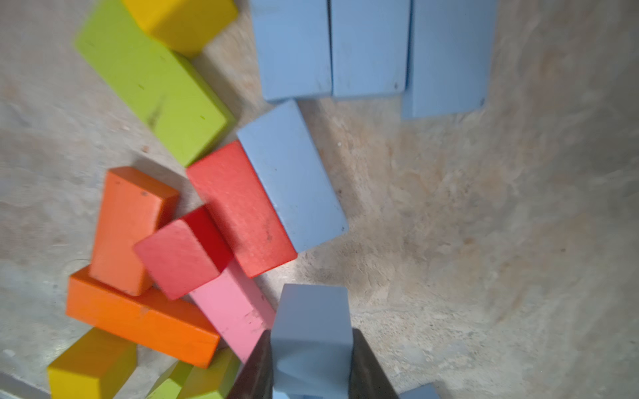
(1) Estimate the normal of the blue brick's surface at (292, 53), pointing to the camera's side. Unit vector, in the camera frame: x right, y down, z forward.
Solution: [0.00, 0.26, -0.96]
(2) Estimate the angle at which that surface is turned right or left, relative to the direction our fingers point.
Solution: 2 deg left.
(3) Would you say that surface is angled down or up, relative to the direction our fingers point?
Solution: Up.
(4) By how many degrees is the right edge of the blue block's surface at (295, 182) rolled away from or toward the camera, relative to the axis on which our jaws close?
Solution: 3 deg toward.
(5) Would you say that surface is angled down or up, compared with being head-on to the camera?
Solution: Down.
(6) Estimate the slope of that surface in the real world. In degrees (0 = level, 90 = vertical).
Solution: 1 deg.
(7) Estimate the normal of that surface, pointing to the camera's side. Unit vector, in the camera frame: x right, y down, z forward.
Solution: [-0.02, 0.28, -0.96]
